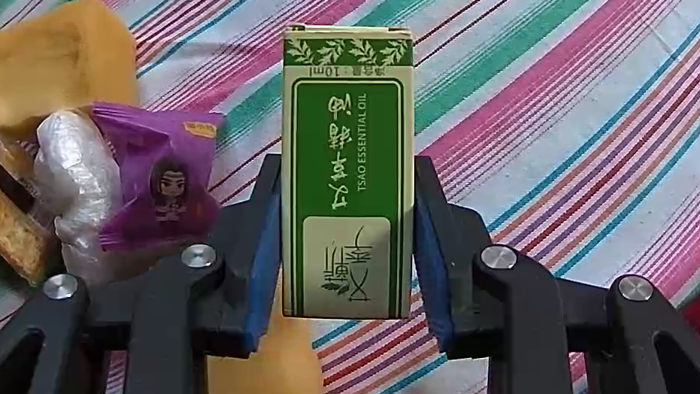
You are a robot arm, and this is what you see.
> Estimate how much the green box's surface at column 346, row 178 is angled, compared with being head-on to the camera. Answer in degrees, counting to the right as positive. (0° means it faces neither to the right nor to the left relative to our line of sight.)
0
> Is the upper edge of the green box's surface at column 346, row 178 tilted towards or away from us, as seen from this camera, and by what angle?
Towards by 2 deg.
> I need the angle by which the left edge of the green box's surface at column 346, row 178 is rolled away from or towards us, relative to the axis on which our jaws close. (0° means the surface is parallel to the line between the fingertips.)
Away by 1 deg.
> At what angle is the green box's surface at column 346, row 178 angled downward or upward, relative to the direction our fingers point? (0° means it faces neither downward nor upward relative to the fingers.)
Up by 29 deg.
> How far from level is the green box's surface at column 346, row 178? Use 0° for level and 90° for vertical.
15 deg.
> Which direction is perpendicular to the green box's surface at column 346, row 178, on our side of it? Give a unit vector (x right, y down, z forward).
(0.00, 0.07, -1.00)
